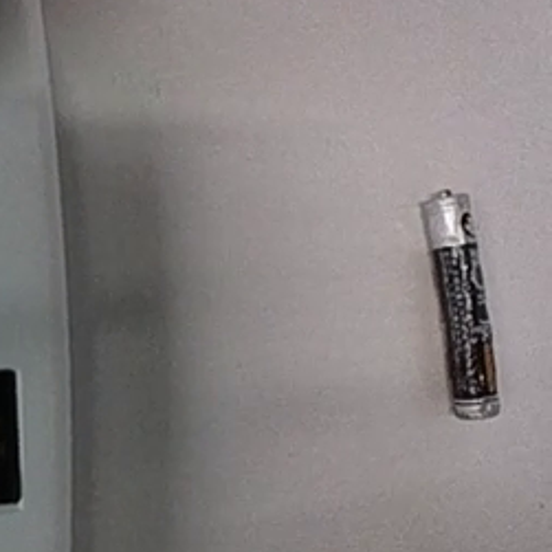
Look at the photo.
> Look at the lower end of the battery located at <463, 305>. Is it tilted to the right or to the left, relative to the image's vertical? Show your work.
Ends: lower <476, 420>; upper <441, 191>
Result: Right.
